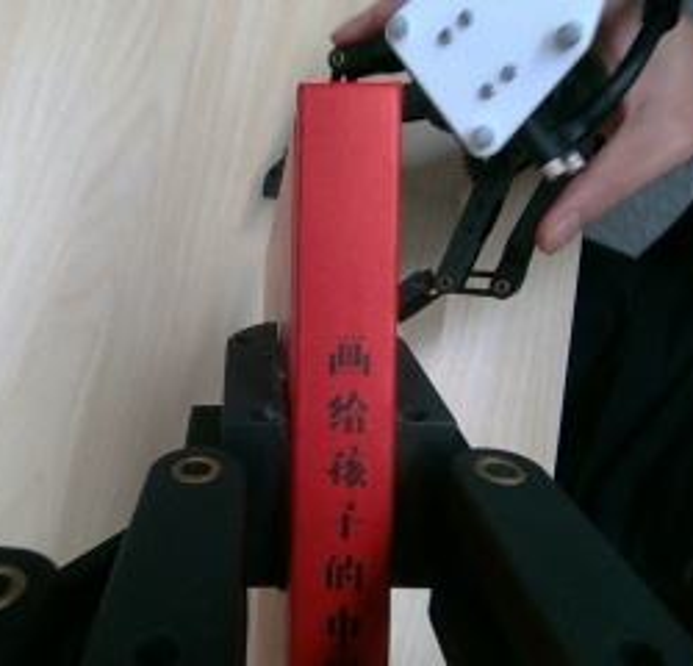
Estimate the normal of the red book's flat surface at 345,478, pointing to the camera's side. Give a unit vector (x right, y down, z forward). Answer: [0.17, 0.02, -0.99]
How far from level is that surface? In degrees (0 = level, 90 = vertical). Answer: 14 deg
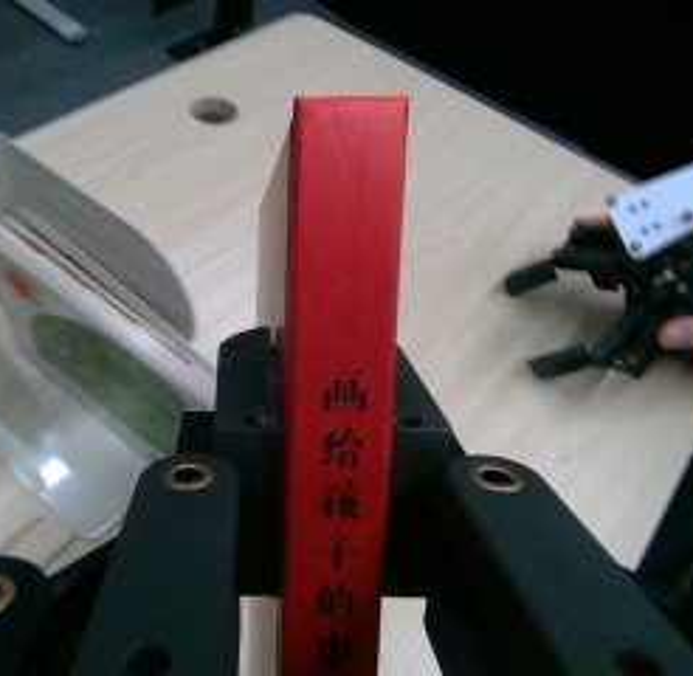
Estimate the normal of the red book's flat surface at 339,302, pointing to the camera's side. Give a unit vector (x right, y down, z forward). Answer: [0.15, 0.18, -0.97]
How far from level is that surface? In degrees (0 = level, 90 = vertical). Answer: 47 deg
